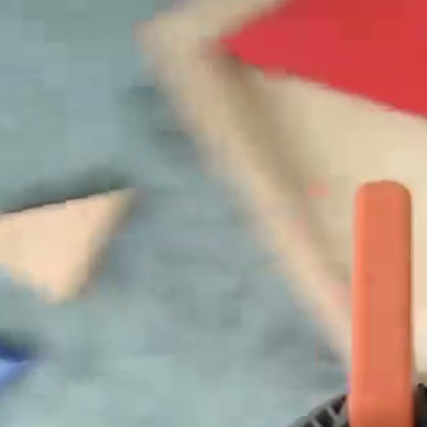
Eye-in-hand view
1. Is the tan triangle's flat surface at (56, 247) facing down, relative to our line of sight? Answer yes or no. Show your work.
Normal (right, down, forward): [-0.33, 0.18, -0.93]
Result: Yes.
